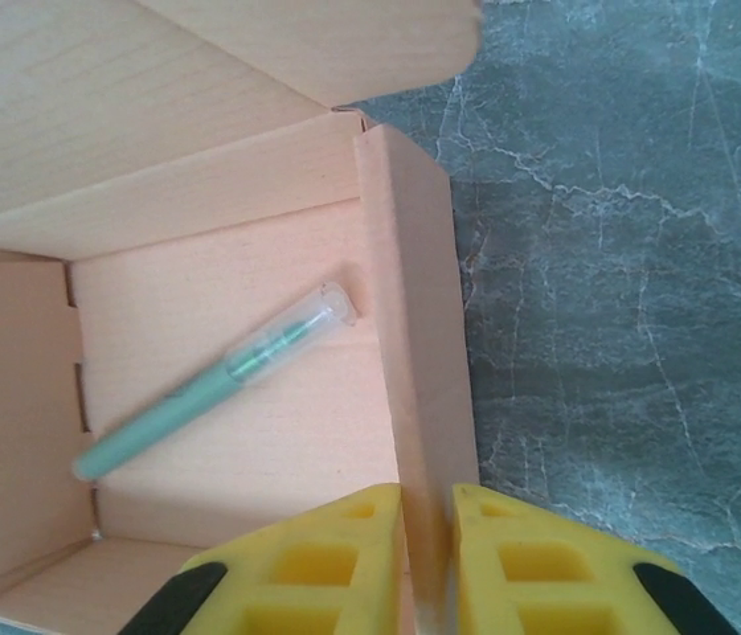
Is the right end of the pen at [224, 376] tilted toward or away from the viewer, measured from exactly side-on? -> toward the viewer
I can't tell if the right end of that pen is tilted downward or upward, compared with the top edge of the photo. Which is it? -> upward
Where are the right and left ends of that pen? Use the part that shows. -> [346, 294] and [76, 476]
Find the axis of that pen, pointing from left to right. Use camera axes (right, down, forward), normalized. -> [0.76, -0.48, -0.44]
